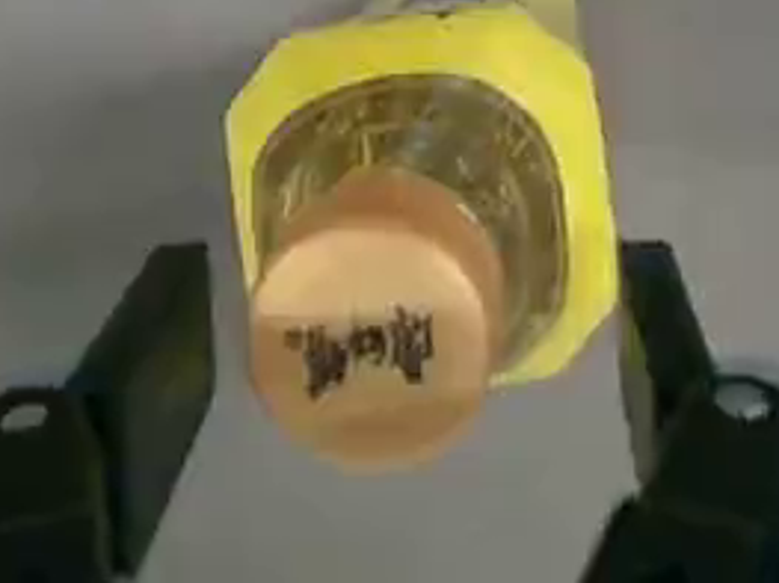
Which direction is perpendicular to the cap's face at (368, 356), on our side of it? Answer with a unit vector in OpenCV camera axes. (-0.12, 0.29, -0.95)
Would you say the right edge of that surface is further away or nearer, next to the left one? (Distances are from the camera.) Nearer
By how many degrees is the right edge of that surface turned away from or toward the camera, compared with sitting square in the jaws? Toward the camera by 2 deg
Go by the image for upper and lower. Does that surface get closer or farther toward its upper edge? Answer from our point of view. Closer
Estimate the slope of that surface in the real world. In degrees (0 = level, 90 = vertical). 3 deg
